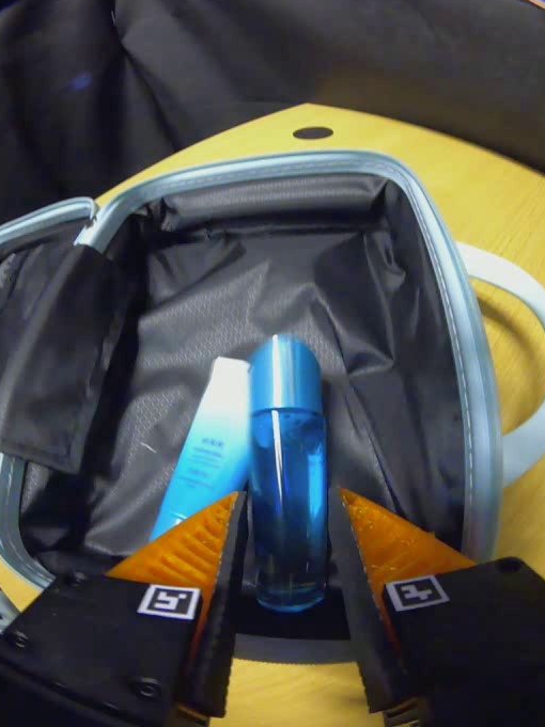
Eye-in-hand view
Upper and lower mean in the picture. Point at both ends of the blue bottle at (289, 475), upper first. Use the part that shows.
(284, 334) and (293, 613)
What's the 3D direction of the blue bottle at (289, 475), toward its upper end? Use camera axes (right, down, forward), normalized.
x=-0.02, y=-0.93, z=0.36
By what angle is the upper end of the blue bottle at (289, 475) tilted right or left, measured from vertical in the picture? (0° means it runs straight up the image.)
2° left
